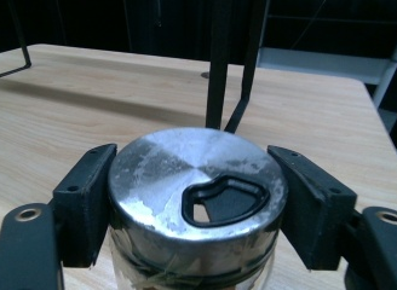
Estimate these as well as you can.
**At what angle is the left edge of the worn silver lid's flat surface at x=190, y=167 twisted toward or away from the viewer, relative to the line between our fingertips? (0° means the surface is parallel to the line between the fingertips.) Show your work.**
Normal (right, down, forward): (0.06, -0.82, -0.57)
Line between the fingertips: (0.99, 0.01, 0.12)
Result: away by 1 degree

